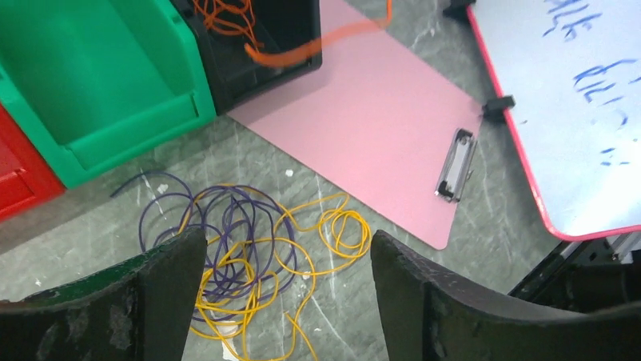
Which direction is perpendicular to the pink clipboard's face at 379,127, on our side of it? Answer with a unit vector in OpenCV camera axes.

[0.39, -0.31, -0.87]

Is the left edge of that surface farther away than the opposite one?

no

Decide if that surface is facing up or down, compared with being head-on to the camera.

up

